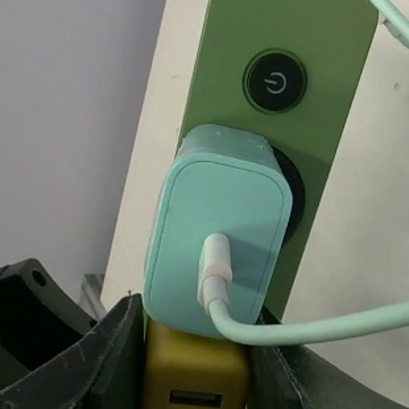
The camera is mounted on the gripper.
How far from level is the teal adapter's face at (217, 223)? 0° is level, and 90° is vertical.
59°
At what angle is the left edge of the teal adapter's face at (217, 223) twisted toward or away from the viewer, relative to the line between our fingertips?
1° away
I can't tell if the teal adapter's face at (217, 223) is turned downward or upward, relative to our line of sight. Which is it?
down
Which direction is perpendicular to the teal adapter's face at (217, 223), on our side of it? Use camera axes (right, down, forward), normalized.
[-0.01, 0.20, -0.98]
